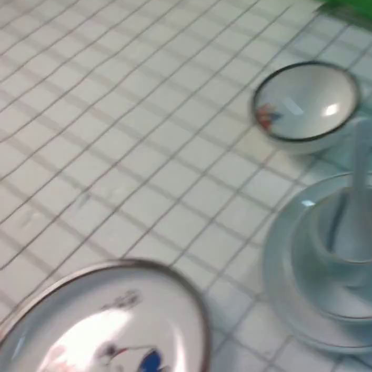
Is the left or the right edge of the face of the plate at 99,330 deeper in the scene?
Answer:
Left.
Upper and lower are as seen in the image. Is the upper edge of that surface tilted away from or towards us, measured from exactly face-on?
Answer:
Away.
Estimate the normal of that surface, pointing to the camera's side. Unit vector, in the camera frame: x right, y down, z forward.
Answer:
(-0.33, -0.52, -0.79)
